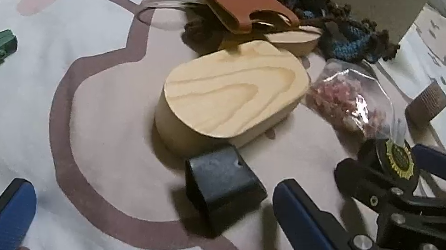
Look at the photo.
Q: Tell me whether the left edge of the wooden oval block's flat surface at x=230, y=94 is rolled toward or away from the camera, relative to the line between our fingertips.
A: toward
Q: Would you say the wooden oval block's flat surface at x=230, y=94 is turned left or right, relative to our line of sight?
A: right
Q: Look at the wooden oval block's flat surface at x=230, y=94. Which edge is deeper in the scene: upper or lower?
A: upper
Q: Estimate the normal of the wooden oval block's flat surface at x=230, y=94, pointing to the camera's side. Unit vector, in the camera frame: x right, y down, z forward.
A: [0.34, -0.55, -0.76]
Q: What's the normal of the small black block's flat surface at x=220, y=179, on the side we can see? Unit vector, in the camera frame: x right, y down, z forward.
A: [0.28, -0.49, -0.83]
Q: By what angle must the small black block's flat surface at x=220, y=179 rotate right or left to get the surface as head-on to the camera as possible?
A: turn it left by 18°
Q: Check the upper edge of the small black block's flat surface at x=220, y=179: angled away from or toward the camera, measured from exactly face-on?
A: away
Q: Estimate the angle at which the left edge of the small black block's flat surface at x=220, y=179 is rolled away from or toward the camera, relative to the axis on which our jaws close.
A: toward by 4°
